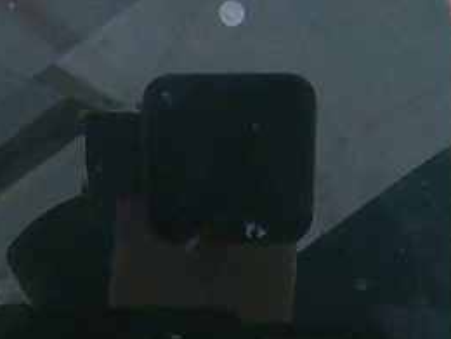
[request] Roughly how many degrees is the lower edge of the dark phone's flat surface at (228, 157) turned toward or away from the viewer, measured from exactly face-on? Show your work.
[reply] Normal (right, down, forward): (0.04, 0.01, -1.00)
Result: Toward by 1°
